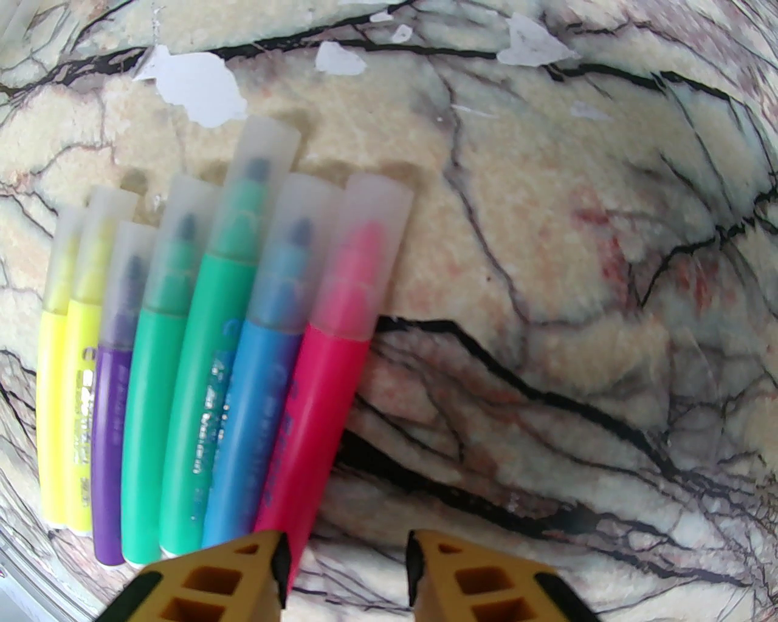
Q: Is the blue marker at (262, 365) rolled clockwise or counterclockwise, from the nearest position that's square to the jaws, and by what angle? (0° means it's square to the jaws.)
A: clockwise by 18°
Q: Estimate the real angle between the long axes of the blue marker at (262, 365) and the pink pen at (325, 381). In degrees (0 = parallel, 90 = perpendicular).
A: 2°
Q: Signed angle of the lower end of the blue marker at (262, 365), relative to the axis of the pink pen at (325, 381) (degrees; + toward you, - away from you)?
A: 2
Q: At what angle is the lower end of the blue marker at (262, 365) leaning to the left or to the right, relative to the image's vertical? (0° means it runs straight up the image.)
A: to the left by 14°
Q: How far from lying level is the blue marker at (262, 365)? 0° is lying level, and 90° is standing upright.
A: 6°
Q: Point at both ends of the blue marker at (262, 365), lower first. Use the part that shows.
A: (223, 551) and (315, 177)
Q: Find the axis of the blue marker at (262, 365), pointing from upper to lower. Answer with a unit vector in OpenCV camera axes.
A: [-0.27, 0.96, -0.01]
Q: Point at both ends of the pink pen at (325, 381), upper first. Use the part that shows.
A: (382, 176) and (270, 580)
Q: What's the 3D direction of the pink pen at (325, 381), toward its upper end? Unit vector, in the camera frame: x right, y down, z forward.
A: [0.27, -0.96, -0.02]
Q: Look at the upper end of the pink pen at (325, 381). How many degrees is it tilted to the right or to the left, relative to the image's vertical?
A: to the right by 15°
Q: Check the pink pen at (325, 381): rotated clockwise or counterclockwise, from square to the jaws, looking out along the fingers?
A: clockwise
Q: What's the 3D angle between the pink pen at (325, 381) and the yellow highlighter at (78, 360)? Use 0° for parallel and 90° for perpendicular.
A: 3°
